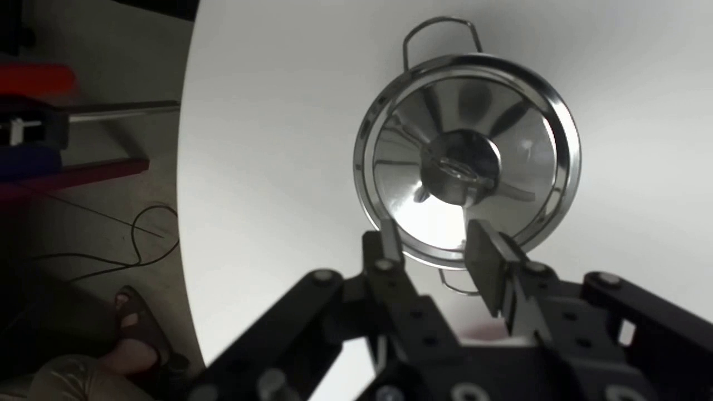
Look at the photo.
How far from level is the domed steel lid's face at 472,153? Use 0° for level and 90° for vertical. 1°
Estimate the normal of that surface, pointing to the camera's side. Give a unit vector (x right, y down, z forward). (-0.22, 0.24, -0.95)
